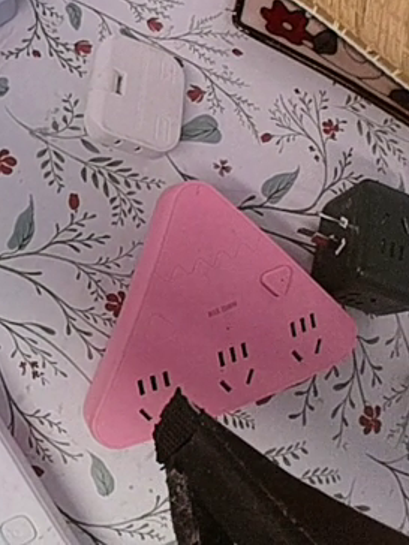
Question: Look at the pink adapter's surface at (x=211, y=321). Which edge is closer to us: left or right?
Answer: left

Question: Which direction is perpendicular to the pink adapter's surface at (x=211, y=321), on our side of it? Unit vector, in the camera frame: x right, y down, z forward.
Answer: [0.35, 0.04, -0.94]

